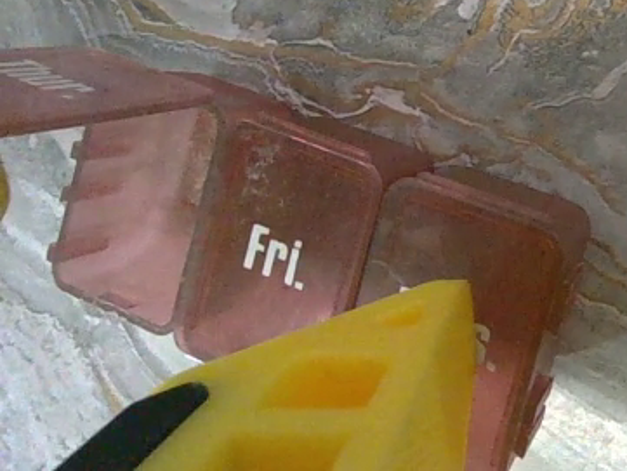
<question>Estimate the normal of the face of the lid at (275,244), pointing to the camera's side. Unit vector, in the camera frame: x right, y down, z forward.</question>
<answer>[-0.54, 0.22, -0.81]</answer>
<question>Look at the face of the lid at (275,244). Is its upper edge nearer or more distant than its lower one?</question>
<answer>Nearer</answer>
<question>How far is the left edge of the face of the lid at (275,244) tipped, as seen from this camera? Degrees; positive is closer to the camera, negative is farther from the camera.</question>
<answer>-36</answer>
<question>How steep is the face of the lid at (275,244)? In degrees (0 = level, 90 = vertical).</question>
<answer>1°</answer>
